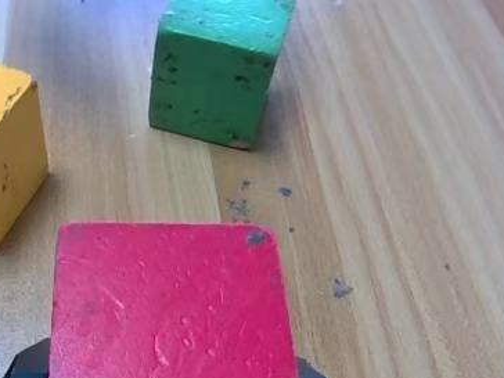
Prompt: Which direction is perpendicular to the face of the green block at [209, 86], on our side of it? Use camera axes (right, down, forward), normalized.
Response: [-0.17, 0.66, -0.73]

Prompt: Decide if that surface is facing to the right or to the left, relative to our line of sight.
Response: To the left.

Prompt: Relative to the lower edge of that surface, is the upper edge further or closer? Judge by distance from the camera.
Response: Closer.

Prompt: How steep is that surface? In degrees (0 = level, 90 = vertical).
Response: 89°.

